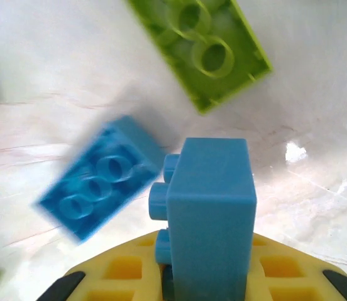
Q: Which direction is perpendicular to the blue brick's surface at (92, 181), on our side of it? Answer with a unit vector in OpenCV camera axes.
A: [-0.21, 0.34, -0.91]
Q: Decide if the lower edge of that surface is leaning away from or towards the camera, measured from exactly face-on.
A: away
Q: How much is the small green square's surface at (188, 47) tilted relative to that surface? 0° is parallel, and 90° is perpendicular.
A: 4°
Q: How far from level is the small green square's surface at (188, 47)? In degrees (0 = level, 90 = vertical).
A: 3°
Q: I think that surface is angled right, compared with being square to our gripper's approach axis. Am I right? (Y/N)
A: N
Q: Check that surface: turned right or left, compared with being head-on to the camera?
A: left
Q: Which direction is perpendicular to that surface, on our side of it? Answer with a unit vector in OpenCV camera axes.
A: [-0.27, 0.37, -0.89]
